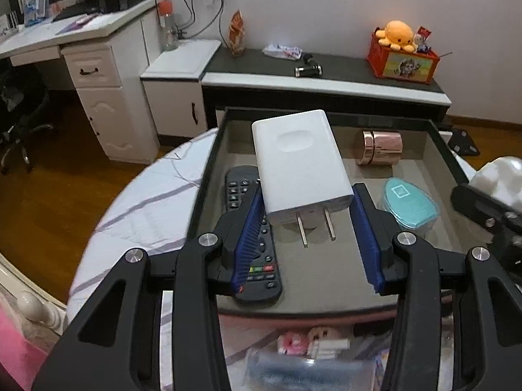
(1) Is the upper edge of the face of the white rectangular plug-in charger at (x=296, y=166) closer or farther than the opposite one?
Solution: Farther.
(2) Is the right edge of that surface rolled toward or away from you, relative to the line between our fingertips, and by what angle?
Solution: 3° toward.
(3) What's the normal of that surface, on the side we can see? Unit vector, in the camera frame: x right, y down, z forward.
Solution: [-0.18, -0.41, -0.89]
